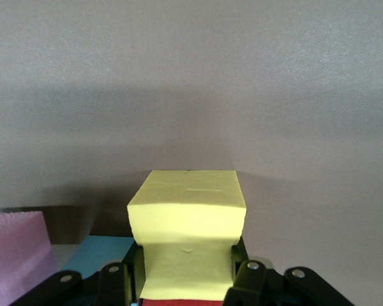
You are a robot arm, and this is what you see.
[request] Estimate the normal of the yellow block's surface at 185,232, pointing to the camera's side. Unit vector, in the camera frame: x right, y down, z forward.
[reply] [-0.05, 0.25, -0.97]
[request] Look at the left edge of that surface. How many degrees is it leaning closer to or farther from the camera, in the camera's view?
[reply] farther from the camera by 5°
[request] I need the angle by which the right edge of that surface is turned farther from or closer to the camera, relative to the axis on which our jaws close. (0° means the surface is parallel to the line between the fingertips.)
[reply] 0°
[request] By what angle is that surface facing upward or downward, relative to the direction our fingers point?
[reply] downward by 8°
